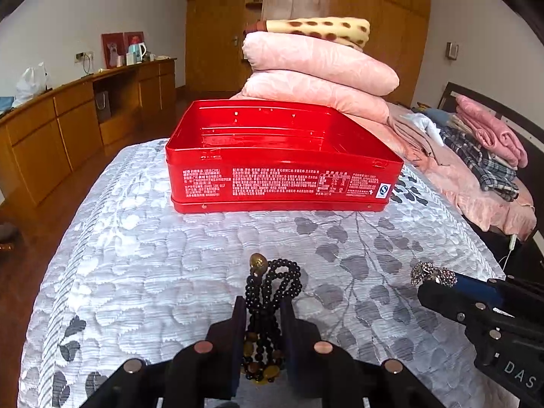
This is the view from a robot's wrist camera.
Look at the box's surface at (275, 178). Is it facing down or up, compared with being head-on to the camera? Down.
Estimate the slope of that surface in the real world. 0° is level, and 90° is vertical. 89°.
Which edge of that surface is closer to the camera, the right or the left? Left.
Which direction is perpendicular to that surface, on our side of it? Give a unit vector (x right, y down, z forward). (0.17, 0.59, -0.79)
